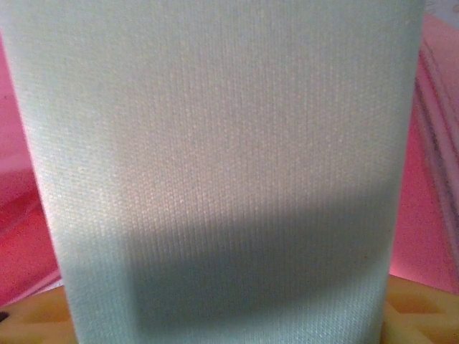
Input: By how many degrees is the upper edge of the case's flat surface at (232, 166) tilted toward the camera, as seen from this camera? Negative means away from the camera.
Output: 7
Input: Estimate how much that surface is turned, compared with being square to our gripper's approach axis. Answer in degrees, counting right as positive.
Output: 2
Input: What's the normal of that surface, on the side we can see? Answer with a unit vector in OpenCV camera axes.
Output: [0.03, 0.13, -0.99]
